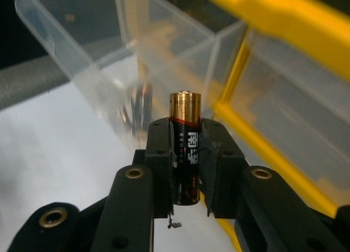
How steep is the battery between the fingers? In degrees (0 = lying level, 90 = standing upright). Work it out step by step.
Ends: upper (184, 91); lower (185, 205)
Axis, lower to upper (right, down, forward): x=-0.01, y=-1.00, z=-0.03
Up: x=0.07, y=-0.54, z=-0.84
Result: 34 degrees

